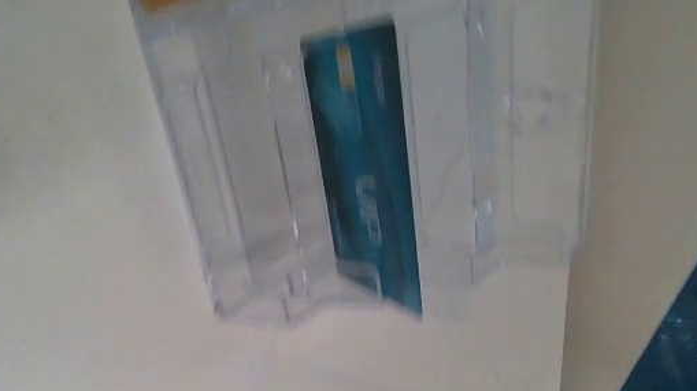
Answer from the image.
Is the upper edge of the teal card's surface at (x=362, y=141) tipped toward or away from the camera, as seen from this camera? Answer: Toward the camera.
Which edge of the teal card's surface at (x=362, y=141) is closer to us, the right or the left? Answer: The right edge.
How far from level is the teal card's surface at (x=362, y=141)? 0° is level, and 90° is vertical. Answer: 89 degrees.
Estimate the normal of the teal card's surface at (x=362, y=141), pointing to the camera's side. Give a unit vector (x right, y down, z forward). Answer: (-0.54, 0.32, -0.78)
